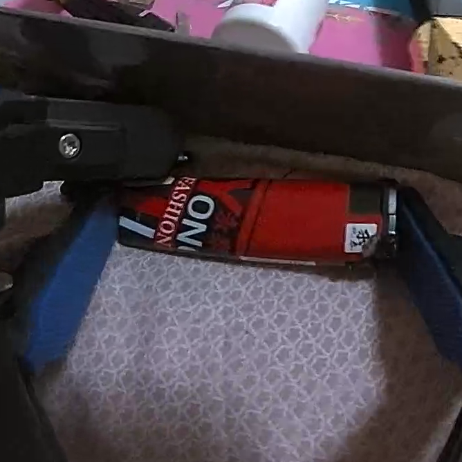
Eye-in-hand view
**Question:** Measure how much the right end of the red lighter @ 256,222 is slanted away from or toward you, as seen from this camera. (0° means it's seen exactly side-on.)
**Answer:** toward me by 7 degrees

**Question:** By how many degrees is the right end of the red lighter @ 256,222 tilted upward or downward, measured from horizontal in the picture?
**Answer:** downward by 3 degrees

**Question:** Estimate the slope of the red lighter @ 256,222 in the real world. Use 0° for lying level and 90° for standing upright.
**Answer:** 2 degrees

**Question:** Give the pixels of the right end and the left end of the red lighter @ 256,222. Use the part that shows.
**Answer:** 396,223 and 118,211

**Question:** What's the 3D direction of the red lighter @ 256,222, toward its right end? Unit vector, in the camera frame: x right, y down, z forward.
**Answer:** (0.99, 0.06, -0.16)

